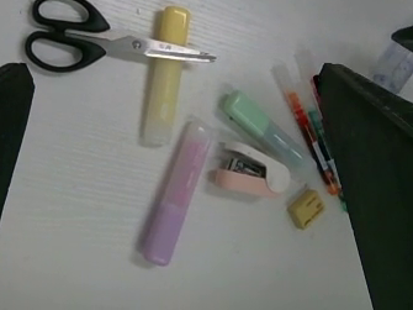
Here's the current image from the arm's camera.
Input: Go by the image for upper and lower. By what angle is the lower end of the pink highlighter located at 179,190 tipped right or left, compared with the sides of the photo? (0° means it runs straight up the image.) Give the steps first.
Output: Ends: lower 153,263; upper 203,122
Result: 20 degrees left
